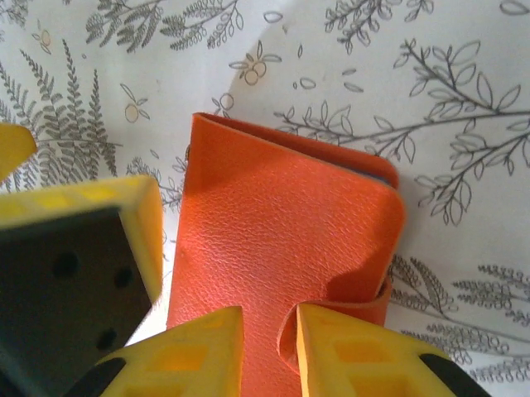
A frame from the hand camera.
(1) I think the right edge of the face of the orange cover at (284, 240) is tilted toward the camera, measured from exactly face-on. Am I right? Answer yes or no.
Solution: yes
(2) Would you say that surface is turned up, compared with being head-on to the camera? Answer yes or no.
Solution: no
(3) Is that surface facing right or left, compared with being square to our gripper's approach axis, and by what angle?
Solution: left by 32°
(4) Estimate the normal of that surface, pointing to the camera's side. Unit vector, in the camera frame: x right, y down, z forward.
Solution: x=-0.52, y=0.13, z=-0.84
